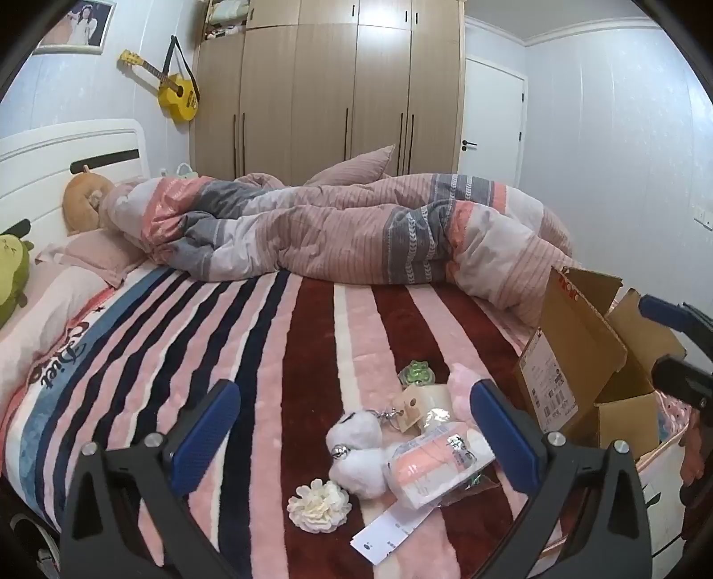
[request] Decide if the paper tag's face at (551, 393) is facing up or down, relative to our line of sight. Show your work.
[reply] Normal (right, down, forward): x=-0.98, y=0.09, z=-0.16
Result: down
